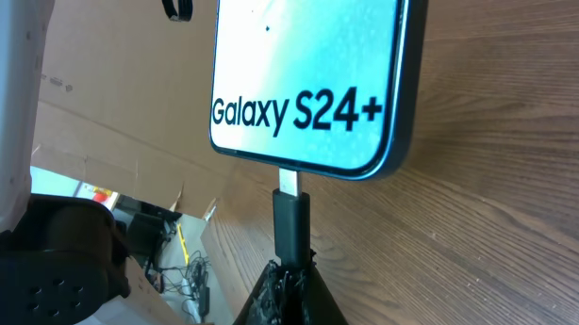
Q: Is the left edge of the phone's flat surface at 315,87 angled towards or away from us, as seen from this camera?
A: Away from us.
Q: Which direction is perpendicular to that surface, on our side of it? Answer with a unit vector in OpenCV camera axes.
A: (-0.74, -0.06, -0.67)
